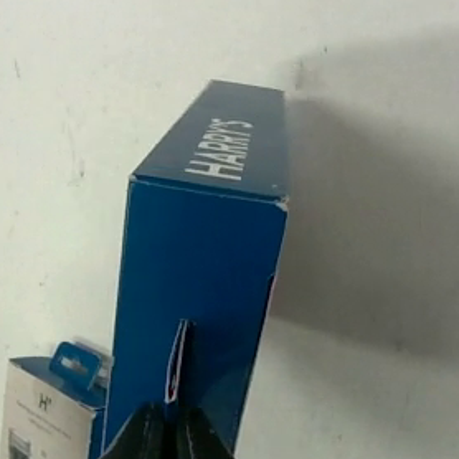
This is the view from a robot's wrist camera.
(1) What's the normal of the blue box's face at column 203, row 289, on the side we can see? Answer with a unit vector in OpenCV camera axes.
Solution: (-0.06, 0.26, -0.96)
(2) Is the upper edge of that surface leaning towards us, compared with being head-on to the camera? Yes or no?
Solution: yes
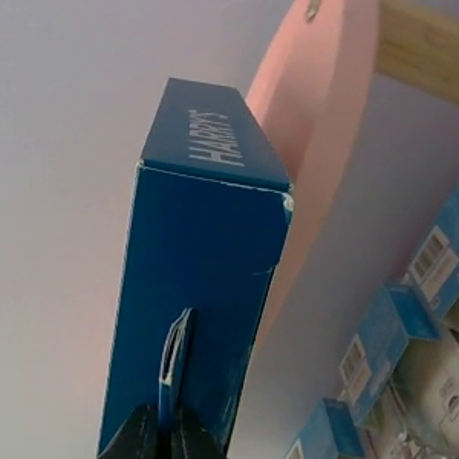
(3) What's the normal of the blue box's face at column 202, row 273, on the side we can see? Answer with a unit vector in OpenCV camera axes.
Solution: (0.05, 0.33, -0.94)
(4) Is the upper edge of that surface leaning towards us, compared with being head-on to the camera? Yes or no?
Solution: yes
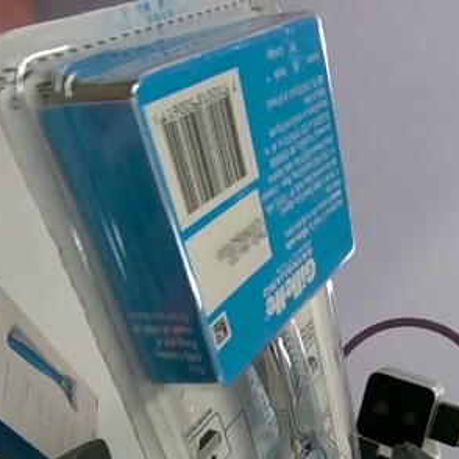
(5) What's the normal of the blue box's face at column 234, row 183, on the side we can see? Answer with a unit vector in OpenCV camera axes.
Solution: (0.81, 0.01, -0.59)
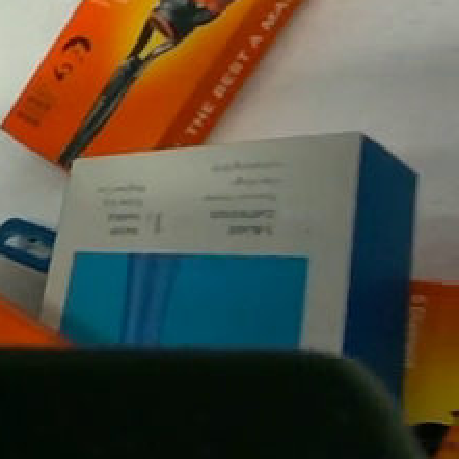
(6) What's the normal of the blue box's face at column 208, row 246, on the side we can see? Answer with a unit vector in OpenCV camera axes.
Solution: (-0.51, -0.34, -0.79)
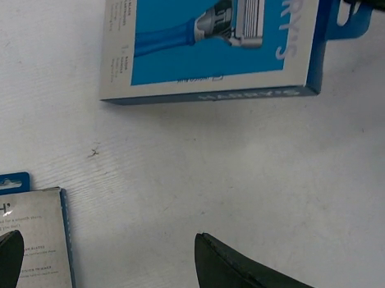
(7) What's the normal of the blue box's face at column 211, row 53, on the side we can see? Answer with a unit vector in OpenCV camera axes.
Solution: (-0.55, -0.16, -0.82)
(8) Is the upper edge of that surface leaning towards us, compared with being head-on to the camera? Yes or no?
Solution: no
